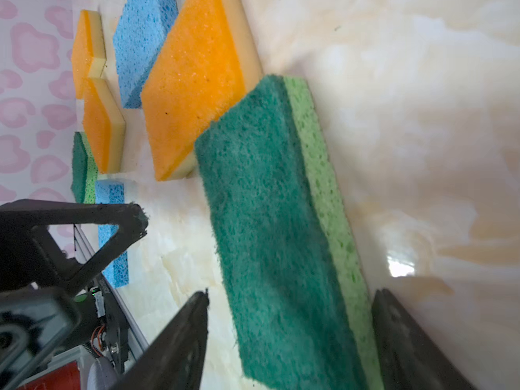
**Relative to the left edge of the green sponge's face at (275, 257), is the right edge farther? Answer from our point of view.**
no

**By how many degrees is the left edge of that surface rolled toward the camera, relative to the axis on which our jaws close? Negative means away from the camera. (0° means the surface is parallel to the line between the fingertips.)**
-44

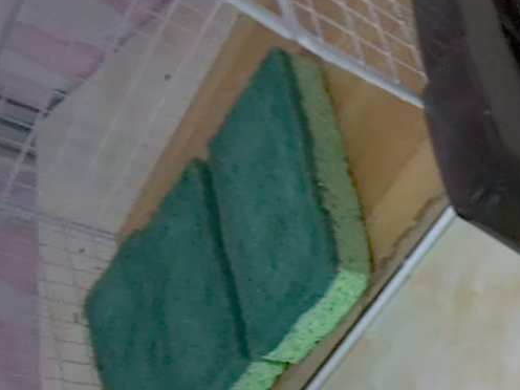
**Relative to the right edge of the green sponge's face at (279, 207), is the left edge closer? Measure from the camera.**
no

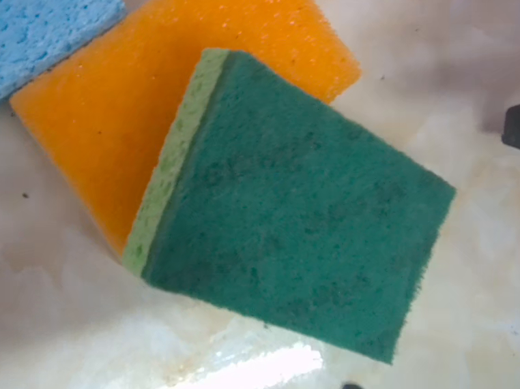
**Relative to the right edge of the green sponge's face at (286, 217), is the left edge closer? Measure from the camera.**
yes

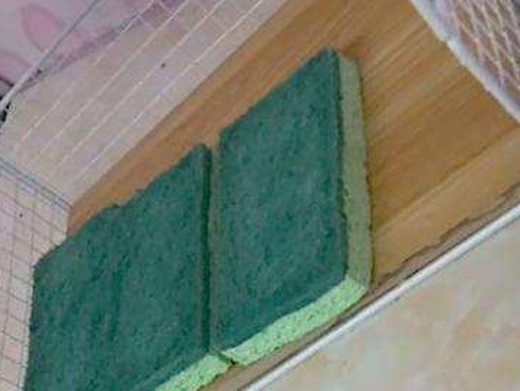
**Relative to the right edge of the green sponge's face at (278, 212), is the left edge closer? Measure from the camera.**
no

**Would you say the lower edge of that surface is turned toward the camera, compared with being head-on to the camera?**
yes

